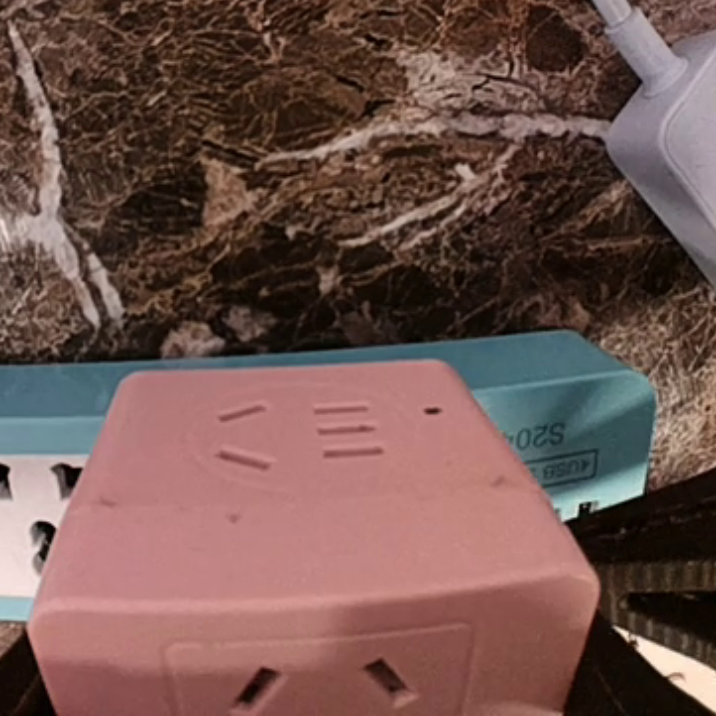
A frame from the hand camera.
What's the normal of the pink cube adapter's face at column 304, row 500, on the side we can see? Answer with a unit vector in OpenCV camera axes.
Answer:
[0.01, -0.92, -0.38]
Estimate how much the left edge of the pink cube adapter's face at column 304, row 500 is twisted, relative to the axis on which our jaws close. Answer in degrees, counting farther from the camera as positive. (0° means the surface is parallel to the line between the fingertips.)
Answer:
-1
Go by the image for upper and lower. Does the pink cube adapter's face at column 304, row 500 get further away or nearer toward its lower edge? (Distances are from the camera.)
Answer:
Nearer.
